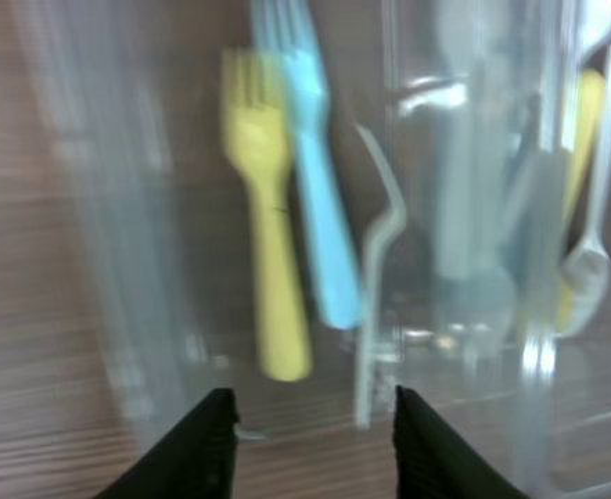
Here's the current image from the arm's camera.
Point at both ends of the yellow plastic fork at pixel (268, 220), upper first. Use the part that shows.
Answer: (246, 50) and (289, 381)
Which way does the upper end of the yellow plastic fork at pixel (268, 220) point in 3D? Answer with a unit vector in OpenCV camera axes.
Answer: [-0.09, -0.93, -0.35]
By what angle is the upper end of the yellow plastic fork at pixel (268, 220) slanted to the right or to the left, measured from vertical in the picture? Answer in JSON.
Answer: {"direction": "left", "degrees": 7}
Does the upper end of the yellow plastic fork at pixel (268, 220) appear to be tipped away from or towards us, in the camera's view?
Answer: Towards.
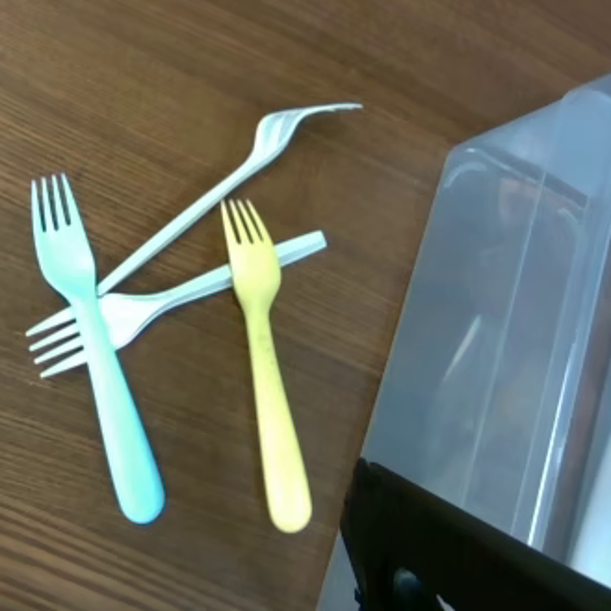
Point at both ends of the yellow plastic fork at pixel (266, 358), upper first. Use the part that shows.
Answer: (240, 198) and (293, 532)
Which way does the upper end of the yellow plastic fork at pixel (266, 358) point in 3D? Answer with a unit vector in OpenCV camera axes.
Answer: [-0.15, -0.99, -0.02]
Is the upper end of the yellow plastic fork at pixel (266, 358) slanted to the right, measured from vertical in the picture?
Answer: No.
